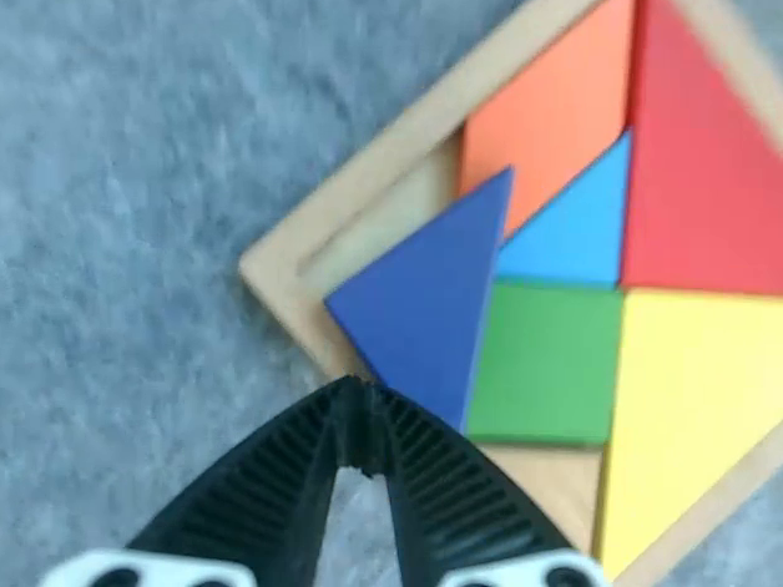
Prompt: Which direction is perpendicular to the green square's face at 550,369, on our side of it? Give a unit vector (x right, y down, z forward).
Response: [0.06, 0.08, -1.00]

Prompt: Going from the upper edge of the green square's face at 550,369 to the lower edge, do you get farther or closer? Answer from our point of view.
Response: Farther

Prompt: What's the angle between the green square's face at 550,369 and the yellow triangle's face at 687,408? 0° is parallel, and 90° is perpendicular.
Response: 2°

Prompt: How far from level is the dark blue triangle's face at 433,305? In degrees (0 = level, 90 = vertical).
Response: 6°

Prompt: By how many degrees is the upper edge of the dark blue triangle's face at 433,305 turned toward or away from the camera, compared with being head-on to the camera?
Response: 0°

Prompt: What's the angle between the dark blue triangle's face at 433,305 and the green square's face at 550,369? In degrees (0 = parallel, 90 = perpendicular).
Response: 8°

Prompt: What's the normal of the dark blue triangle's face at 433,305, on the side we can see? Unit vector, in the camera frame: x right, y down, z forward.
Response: [-0.03, -0.03, -1.00]

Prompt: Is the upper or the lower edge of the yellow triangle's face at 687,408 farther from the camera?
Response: Lower

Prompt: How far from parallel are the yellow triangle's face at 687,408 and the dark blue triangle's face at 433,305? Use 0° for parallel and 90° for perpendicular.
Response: 9°

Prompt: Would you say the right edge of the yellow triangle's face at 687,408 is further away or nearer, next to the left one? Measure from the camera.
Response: Further away

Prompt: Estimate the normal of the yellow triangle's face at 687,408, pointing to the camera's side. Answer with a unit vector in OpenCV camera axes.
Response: [0.09, 0.08, -0.99]

